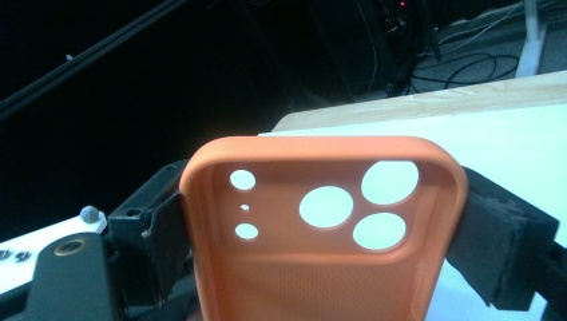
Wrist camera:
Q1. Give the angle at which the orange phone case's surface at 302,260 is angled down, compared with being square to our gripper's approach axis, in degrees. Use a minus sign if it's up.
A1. 2

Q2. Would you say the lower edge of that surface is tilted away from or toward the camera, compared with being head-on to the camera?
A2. away

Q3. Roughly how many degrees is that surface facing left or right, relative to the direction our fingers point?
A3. 2 deg left

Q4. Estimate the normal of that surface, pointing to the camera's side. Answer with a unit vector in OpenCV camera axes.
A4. x=-0.04, y=0.34, z=-0.94

